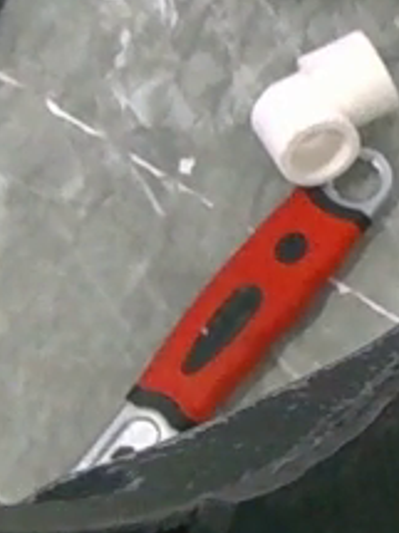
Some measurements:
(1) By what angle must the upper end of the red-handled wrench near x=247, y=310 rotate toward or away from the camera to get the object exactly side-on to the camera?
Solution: Turn it 5° toward the camera
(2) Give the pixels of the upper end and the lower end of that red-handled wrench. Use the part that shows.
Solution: x=381, y=157 and x=96, y=483
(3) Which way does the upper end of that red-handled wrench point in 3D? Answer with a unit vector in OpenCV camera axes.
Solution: [0.63, -0.77, 0.09]
